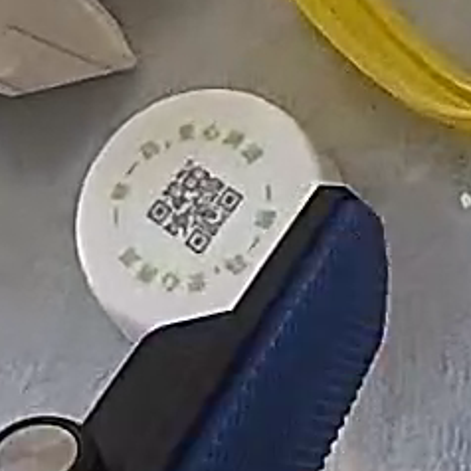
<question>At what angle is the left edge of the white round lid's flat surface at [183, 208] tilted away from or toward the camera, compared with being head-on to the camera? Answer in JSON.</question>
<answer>{"direction": "away", "degrees": 23}</answer>
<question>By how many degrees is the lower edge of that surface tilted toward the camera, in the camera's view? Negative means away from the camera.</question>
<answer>25</answer>
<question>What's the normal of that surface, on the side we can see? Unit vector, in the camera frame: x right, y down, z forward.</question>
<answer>x=-0.33, y=-0.38, z=-0.87</answer>
